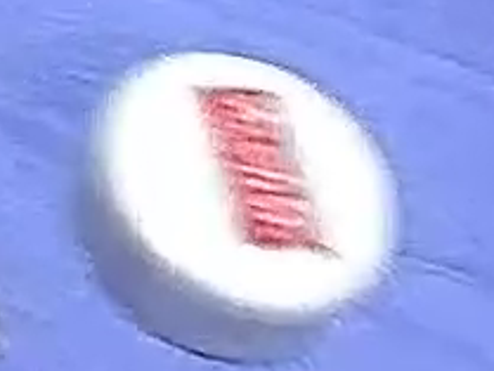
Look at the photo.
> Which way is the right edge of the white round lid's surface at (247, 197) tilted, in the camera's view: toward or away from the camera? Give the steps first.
Normal (right, down, forward): (0.38, -0.55, -0.74)
Result: away
